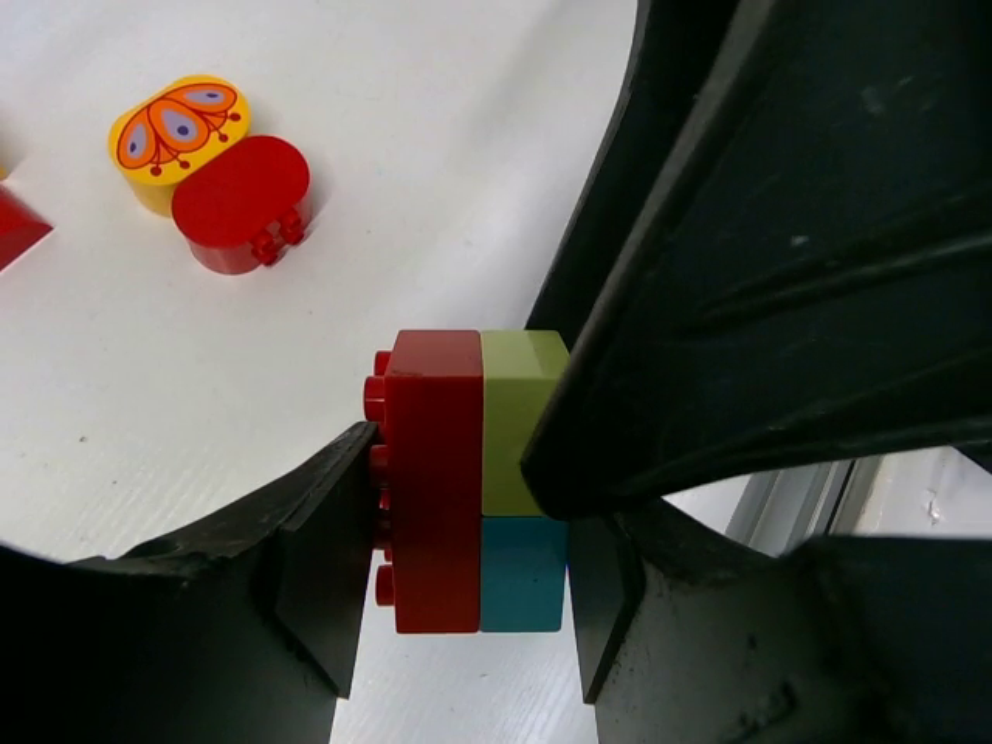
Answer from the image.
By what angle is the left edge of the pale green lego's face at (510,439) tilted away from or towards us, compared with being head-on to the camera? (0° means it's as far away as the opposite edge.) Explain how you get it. Normal (right, down, forward): [0.07, 0.29, -0.96]
Result: 6° towards
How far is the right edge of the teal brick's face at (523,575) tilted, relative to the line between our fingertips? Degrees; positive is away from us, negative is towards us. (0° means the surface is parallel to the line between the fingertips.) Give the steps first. Normal (right, down, forward): [0.08, 0.30, -0.95]
Line between the fingertips: [1.00, 0.01, -0.01]
Result: 5
